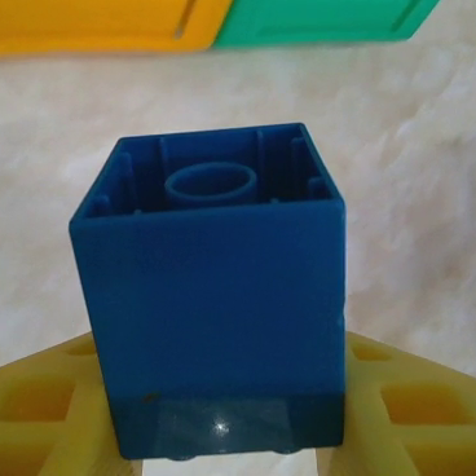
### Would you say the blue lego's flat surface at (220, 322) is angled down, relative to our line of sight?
yes

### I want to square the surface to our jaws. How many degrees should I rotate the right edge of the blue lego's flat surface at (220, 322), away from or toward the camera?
turn it 1 degree toward the camera

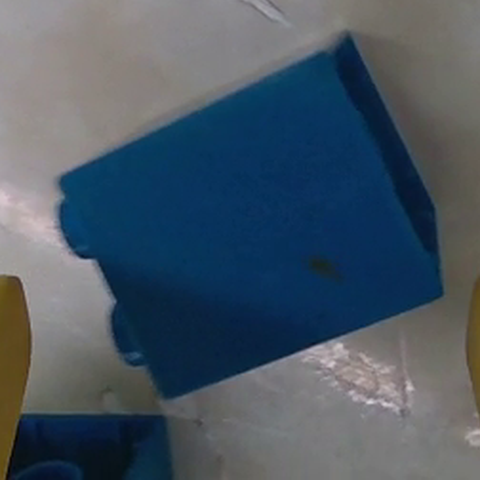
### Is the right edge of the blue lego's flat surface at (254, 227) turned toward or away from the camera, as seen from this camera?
toward the camera

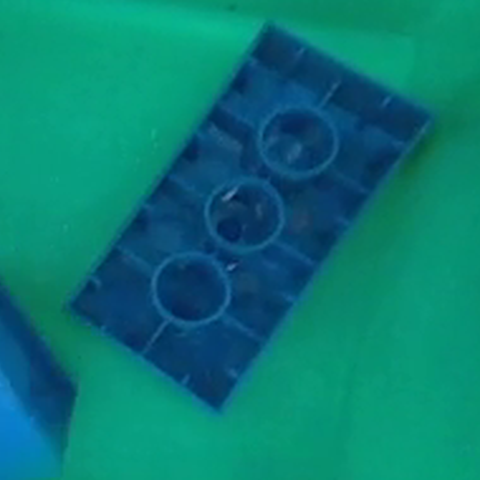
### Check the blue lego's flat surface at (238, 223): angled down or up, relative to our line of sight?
up

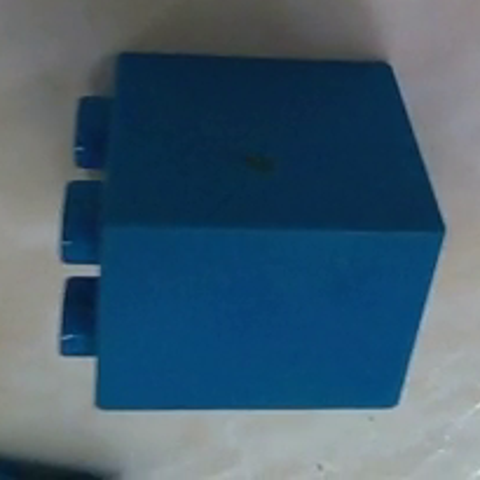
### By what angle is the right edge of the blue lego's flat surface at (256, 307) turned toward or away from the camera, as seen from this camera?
7 degrees away from the camera

